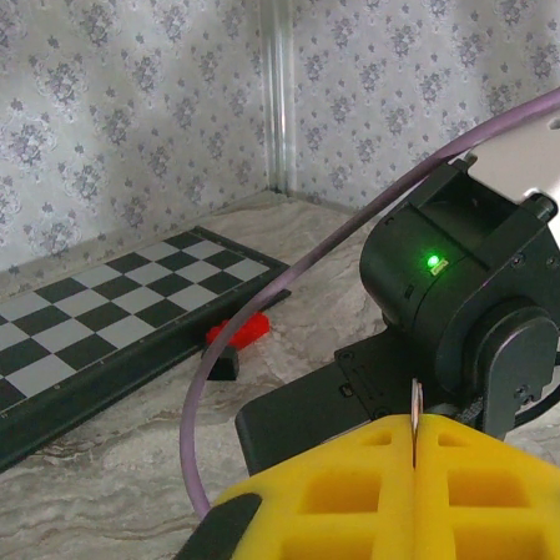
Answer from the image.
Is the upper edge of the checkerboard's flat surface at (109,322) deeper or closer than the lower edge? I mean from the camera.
Deeper
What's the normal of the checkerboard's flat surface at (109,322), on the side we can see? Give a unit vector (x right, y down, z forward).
x=-0.04, y=-0.85, z=-0.53
